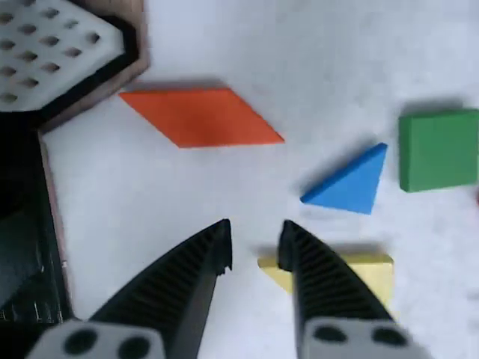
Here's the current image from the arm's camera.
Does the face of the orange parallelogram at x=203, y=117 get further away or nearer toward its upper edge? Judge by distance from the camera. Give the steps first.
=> Normal (right, down, forward): x=0.06, y=0.34, z=-0.94
Result: Nearer
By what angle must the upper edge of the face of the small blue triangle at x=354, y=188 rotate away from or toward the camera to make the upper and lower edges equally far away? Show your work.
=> Normal (right, down, forward): x=0.07, y=0.30, z=-0.95
Result: Turn it 21 degrees away from the camera
